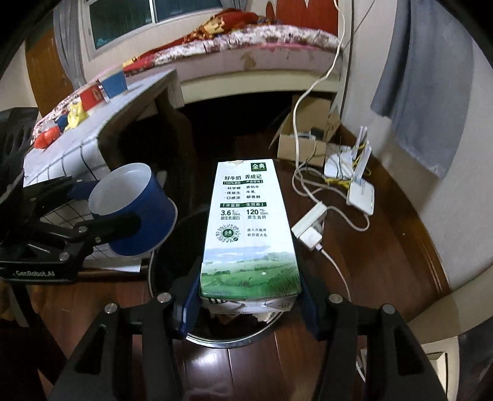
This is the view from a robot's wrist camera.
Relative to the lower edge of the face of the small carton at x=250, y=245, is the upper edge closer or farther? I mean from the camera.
Farther.
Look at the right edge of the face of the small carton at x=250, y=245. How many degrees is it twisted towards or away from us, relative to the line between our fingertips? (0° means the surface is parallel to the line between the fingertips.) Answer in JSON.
{"direction": "towards", "degrees": 1}
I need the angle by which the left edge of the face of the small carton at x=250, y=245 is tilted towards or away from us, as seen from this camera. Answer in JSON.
{"direction": "away", "degrees": 1}
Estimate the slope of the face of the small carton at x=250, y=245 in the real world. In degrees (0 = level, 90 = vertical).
7°.
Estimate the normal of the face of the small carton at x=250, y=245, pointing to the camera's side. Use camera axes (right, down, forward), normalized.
(-0.03, -0.73, -0.68)
